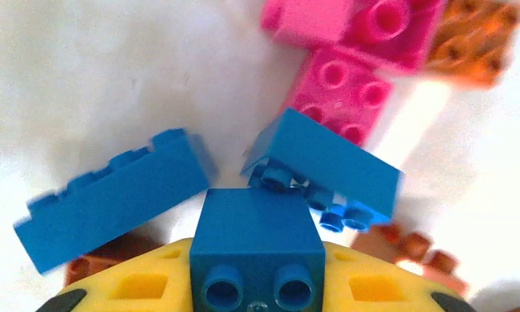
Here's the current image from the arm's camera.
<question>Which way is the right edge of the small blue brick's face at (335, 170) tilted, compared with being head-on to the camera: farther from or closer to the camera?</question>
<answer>farther</answer>
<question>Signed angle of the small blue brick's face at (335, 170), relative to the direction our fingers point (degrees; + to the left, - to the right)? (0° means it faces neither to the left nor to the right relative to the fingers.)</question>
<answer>-17</answer>
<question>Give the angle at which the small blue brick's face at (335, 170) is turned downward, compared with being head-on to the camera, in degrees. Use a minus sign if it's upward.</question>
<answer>-6</answer>
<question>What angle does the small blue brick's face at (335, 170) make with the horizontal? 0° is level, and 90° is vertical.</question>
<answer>22°</answer>
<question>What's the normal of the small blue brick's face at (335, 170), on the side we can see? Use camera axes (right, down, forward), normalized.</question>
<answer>[0.25, -0.13, -0.96]</answer>
